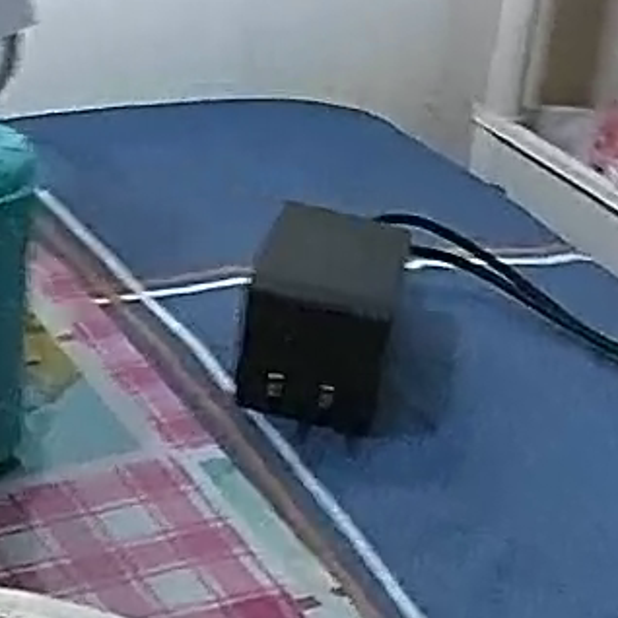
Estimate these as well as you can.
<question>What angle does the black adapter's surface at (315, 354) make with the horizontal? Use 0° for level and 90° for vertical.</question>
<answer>85°.</answer>
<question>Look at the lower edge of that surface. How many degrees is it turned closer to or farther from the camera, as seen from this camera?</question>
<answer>Farther by 24°.</answer>
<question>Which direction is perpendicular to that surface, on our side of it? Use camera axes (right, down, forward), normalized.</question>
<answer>[-0.10, 0.38, -0.92]</answer>
